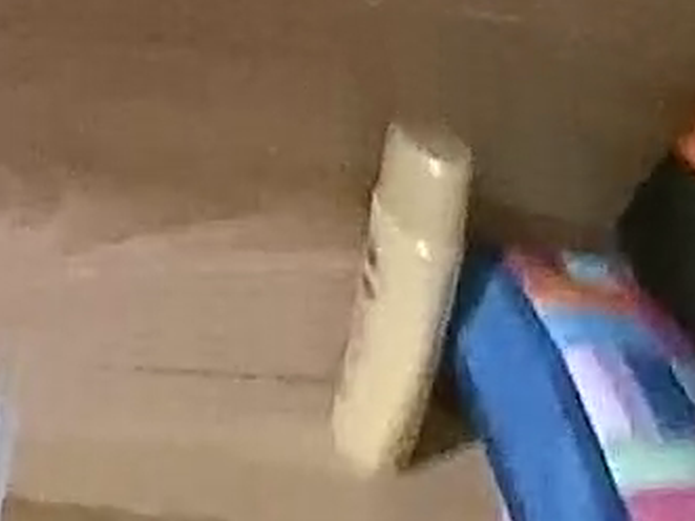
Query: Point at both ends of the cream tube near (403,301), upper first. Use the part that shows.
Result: (430,122) and (366,478)
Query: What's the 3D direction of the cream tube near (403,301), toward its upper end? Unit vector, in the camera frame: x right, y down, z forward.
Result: x=0.15, y=-0.88, z=-0.45
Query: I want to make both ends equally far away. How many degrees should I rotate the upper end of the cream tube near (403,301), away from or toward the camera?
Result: Turn it away from the camera by 28 degrees
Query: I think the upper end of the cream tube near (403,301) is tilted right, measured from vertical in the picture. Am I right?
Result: Yes
